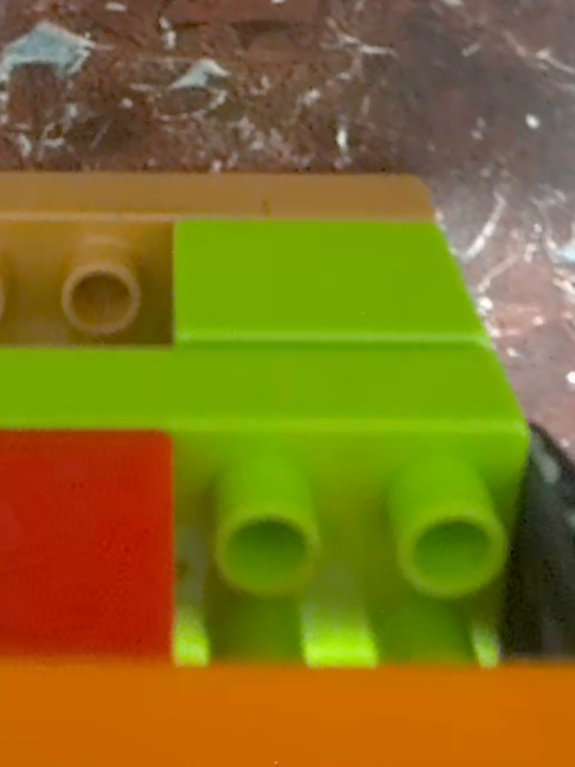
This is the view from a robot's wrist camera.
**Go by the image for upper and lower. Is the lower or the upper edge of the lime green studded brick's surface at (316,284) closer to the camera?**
Lower.

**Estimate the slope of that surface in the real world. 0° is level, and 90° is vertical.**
90 deg.

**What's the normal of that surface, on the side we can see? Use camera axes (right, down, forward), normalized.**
x=0.07, y=-0.75, z=-0.66

